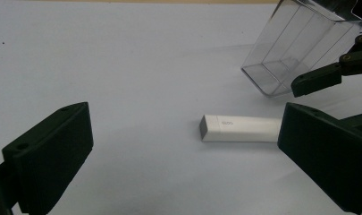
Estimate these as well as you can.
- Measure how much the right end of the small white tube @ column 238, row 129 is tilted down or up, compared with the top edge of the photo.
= 3° down.
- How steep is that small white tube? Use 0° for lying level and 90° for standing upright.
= 1°.
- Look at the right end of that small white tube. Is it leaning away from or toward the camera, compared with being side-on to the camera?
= Away.
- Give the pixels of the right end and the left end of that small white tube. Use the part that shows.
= column 281, row 131 and column 199, row 127
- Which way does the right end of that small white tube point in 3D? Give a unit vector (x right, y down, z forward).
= (0.97, 0.06, 0.22)
